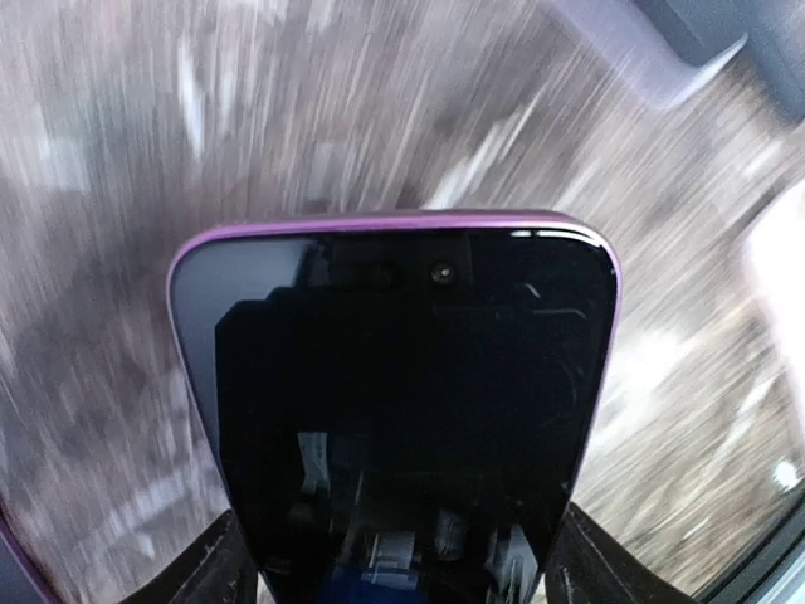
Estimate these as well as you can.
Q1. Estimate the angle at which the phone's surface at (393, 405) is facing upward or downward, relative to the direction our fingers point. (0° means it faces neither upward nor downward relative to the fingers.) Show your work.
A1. Normal (right, down, forward): (-0.02, 0.26, -0.96)
Fingers: (-0.02, -0.40, 0.92)
Result: Up by 8°

